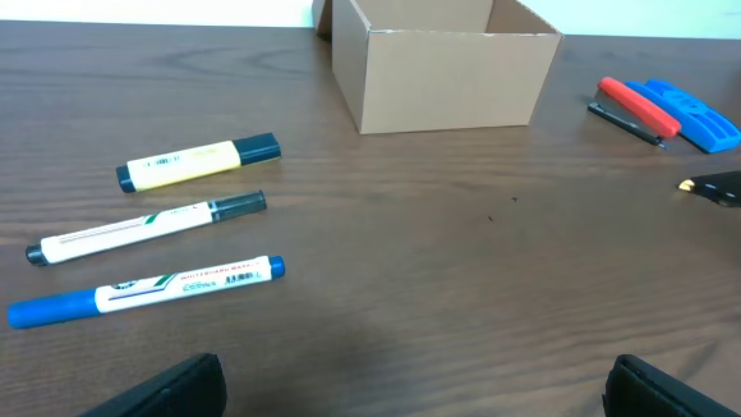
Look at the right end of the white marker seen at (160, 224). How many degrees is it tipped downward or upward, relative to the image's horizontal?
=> up by 14 deg
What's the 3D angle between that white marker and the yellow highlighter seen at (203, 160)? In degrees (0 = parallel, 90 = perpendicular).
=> 3 deg
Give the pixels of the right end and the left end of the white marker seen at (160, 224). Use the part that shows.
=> (264, 198) and (27, 256)
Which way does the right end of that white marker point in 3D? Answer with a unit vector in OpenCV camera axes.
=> [0.90, -0.25, 0.36]
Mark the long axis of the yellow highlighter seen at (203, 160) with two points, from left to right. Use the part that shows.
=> (118, 180) and (278, 143)
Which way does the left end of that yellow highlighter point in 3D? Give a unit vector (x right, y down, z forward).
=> [-0.88, 0.30, -0.38]
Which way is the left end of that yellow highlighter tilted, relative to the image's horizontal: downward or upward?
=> down
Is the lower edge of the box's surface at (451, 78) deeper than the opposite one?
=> yes
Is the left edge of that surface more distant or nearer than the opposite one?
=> nearer
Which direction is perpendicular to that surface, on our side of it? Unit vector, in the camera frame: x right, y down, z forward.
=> [0.25, 0.72, -0.65]
